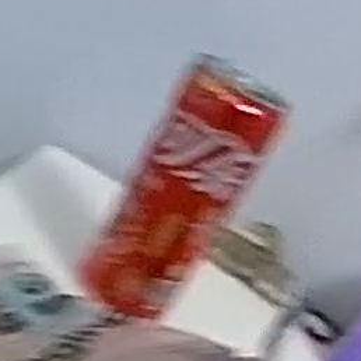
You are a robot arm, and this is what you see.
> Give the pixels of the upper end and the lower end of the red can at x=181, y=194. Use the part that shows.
x=250, y=79 and x=109, y=307
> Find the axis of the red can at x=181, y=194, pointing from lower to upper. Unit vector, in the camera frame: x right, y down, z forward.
[0.51, -0.80, -0.30]
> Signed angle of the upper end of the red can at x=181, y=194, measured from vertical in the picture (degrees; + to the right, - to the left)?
32
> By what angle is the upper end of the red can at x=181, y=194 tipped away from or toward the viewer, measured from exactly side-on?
19 degrees toward
